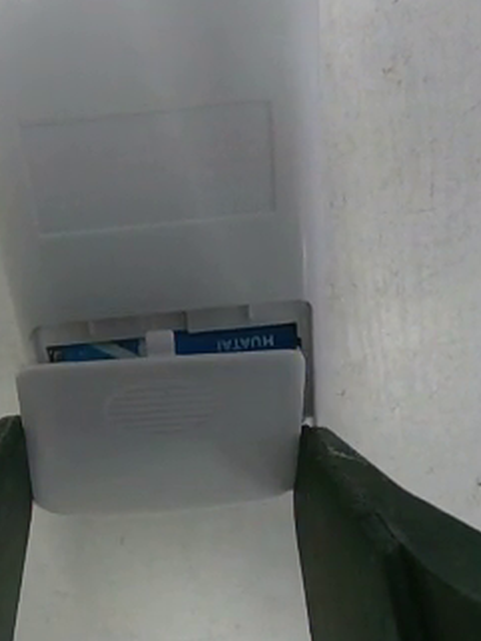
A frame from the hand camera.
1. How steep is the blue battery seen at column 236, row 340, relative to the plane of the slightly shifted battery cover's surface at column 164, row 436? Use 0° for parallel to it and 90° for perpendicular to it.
4 degrees.
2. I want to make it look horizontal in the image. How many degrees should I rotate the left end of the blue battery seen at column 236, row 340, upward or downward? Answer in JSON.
{"turn": "up", "degrees": 4}
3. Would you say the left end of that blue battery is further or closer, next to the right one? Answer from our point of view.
Closer.
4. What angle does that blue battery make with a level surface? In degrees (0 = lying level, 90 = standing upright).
5 degrees.
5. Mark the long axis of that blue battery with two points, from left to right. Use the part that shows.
column 174, row 345 and column 298, row 335
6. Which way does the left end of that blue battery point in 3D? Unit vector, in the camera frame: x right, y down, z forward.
[-0.99, 0.07, -0.15]
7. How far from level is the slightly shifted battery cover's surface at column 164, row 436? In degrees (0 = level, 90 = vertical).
5 degrees.
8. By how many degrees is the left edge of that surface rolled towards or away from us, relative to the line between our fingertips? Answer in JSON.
{"direction": "towards", "degrees": 2}
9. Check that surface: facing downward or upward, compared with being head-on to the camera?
Down.
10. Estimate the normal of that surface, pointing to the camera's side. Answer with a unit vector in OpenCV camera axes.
[0.10, 0.41, -0.91]
